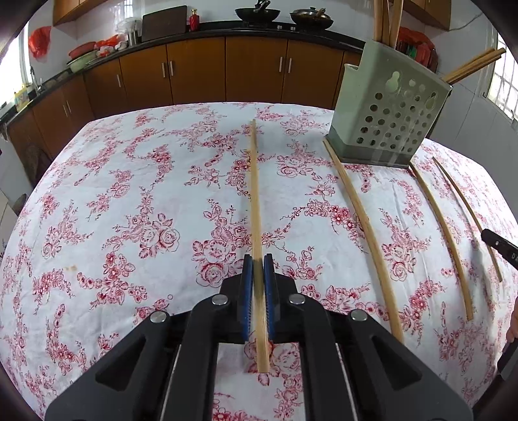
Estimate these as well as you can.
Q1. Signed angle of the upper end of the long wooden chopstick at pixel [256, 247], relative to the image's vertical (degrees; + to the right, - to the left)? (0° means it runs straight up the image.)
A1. -2

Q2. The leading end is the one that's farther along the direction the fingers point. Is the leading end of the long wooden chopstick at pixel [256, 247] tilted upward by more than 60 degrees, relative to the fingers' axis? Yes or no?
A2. no

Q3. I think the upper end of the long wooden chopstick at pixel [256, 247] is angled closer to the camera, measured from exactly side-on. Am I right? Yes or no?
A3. no

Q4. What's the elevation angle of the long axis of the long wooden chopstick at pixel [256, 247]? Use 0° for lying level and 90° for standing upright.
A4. 1 degree

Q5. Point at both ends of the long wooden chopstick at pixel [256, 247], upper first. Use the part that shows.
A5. [252, 119] and [262, 373]

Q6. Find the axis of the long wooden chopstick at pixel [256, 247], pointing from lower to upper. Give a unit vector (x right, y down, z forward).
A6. (-0.04, -0.80, 0.59)

